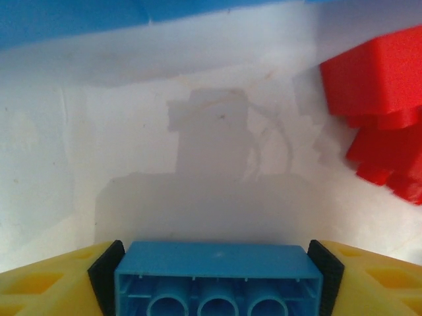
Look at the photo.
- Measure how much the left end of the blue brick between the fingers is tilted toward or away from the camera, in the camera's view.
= 4° toward the camera
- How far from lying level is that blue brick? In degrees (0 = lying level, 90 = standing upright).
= 0°
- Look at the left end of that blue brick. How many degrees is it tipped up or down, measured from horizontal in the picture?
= 1° up
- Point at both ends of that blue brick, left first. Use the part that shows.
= x=114, y=277 and x=322, y=282
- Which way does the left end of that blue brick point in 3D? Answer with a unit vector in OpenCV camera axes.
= [-1.00, -0.04, -0.02]
